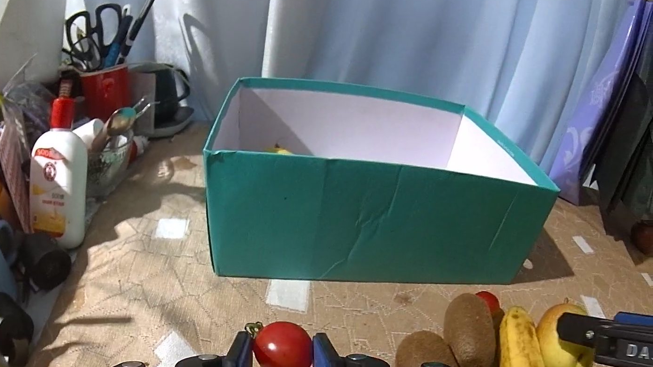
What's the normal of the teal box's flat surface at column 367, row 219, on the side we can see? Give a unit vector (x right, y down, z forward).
x=0.10, y=0.51, z=-0.85

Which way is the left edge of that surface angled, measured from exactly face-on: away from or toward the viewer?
Toward the viewer

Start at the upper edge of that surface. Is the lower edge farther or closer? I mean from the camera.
Farther

